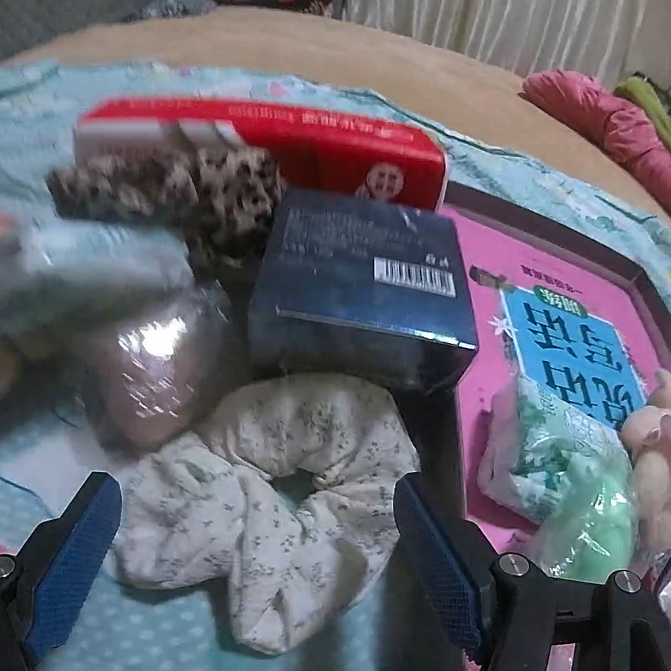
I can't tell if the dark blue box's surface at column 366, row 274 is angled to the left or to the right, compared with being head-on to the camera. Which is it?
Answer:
to the right
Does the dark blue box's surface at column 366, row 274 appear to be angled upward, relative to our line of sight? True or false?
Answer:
true
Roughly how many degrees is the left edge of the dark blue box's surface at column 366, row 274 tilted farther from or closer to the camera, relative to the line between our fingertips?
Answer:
2° closer to the camera
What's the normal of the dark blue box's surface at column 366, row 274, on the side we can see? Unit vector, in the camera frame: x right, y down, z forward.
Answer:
[0.17, -0.62, -0.77]
